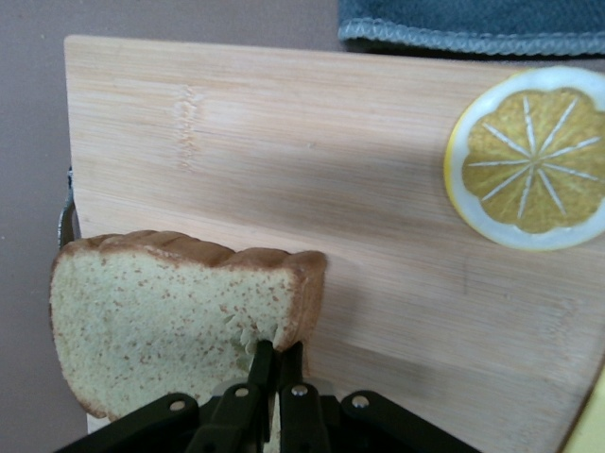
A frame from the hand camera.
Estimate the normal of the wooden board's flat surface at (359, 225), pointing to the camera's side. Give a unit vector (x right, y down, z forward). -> (-0.32, 0.22, -0.92)
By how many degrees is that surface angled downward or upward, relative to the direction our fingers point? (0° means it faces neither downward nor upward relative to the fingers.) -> Down by 7°.
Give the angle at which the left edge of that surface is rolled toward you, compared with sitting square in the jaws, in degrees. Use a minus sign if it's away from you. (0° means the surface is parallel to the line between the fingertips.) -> -19
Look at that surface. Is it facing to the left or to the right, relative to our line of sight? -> Left.
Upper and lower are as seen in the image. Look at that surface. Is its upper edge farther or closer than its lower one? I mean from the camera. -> Closer.
